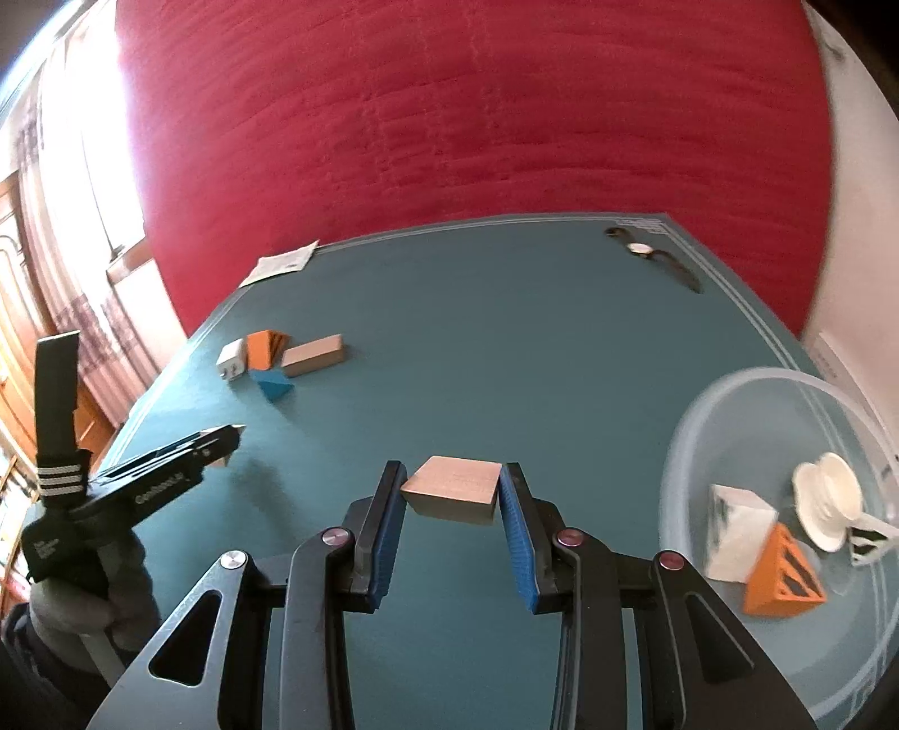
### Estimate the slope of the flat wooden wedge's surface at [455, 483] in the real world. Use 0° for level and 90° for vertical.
19°

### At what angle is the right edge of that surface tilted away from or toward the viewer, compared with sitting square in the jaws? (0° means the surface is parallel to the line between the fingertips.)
3° toward

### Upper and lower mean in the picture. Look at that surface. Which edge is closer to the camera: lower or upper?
Lower

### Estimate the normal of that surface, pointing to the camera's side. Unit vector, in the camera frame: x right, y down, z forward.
[-0.05, -0.92, -0.38]

